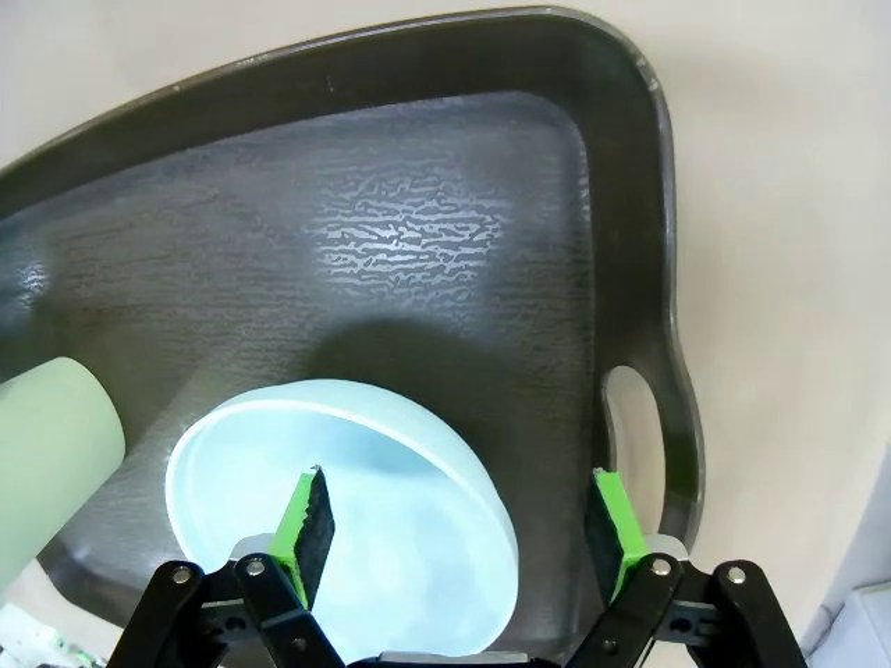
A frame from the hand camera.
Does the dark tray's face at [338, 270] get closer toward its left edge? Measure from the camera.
no

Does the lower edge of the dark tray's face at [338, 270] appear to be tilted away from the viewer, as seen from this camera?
yes

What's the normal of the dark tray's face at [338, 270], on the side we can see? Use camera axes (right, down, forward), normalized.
(-0.17, 0.34, -0.92)

